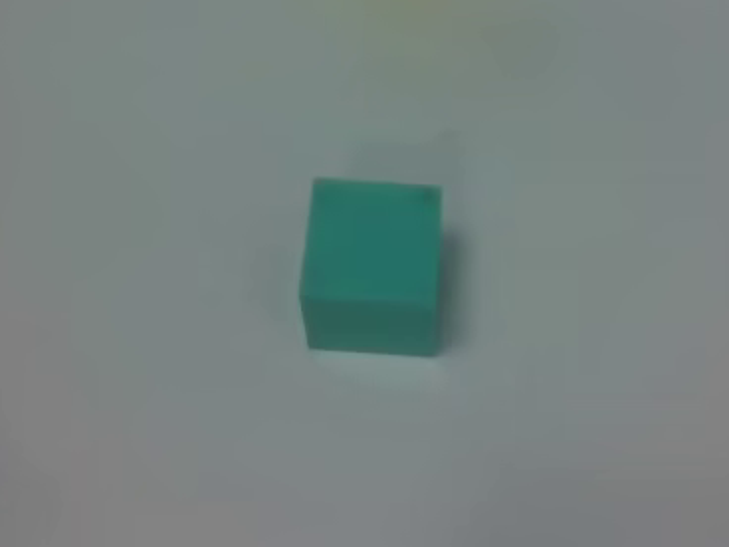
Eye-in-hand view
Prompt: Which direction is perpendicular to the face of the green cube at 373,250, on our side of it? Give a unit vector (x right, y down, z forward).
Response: x=-0.04, y=-0.43, z=-0.90

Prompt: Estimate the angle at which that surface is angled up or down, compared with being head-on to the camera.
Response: 26° up

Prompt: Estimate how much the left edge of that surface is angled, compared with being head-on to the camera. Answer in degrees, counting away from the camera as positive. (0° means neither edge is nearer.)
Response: 2

